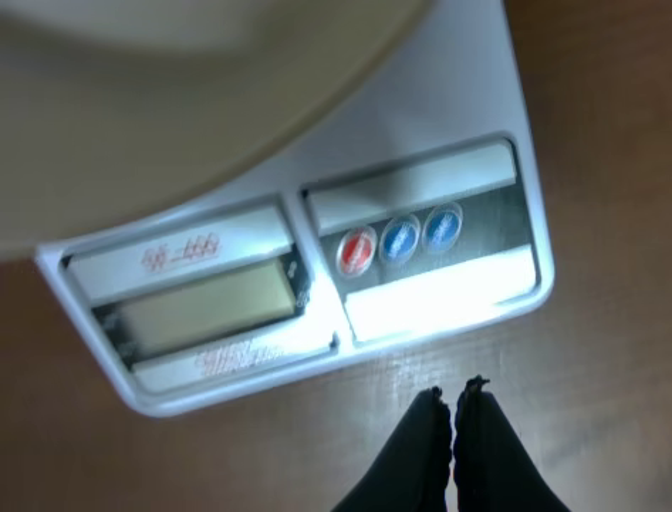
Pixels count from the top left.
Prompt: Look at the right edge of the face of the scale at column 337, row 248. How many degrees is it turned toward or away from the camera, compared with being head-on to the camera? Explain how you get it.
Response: Normal (right, down, forward): [-0.10, 0.32, -0.94]
Result: toward by 6°

